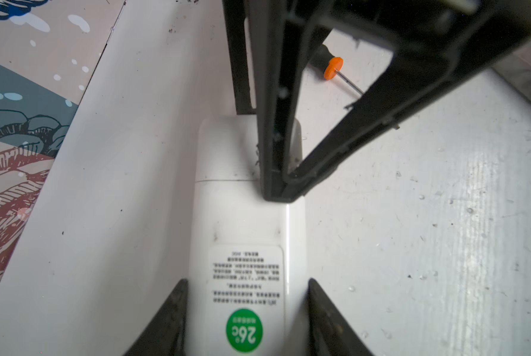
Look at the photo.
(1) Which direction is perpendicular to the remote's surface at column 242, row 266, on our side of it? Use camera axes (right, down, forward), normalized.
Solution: [0.02, -0.25, -0.97]
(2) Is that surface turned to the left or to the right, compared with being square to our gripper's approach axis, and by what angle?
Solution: 7° left
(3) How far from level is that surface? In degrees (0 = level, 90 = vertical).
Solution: 12°
